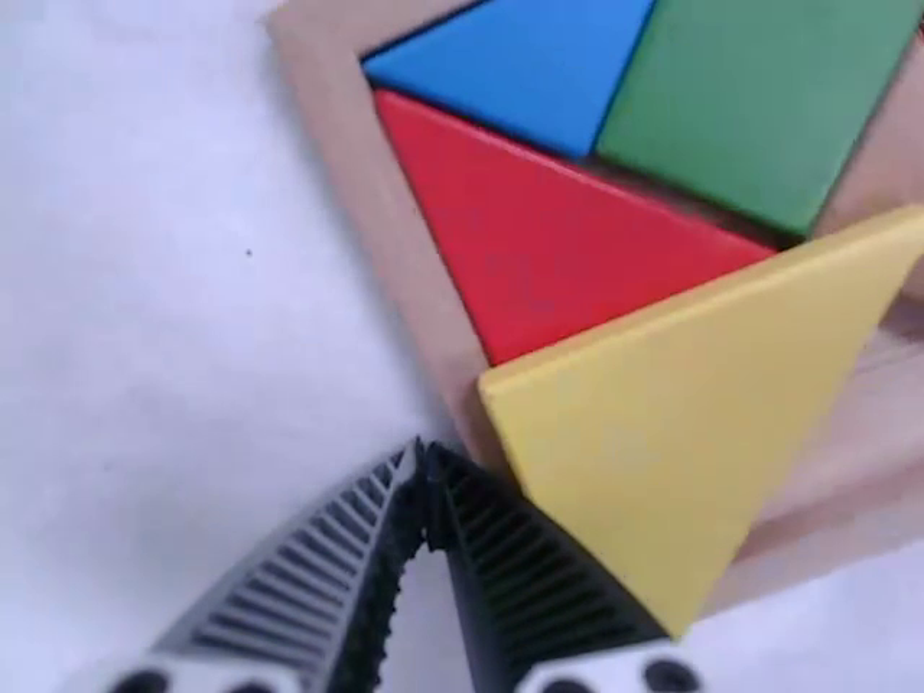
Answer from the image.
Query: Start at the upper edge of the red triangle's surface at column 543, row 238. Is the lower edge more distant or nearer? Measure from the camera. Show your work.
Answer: Normal (right, down, forward): x=0.00, y=0.37, z=-0.93
Result: more distant
